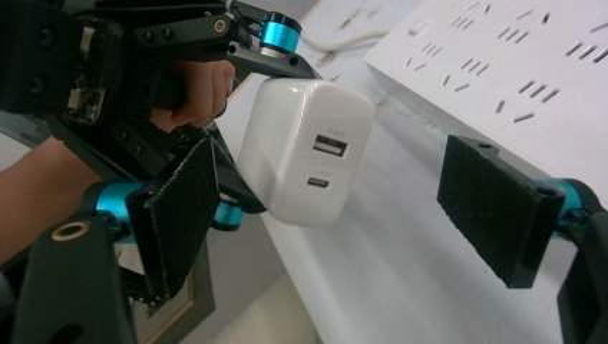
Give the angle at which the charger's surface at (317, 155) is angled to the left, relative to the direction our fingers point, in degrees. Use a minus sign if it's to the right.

-12

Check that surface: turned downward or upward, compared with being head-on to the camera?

downward

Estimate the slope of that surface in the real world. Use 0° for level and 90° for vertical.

76°

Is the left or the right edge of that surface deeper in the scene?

the right edge

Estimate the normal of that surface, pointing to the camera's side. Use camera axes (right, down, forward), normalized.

[0.21, 0.29, -0.93]

